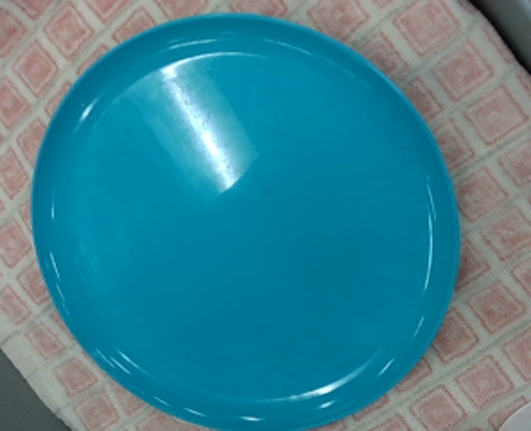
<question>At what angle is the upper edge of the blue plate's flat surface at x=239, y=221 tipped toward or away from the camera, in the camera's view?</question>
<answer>toward the camera by 13°</answer>
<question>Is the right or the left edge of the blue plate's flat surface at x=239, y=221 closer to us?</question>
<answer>the right edge</answer>
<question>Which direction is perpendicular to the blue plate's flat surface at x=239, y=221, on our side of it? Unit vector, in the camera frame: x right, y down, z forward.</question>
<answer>[-0.21, 0.21, -0.96]</answer>
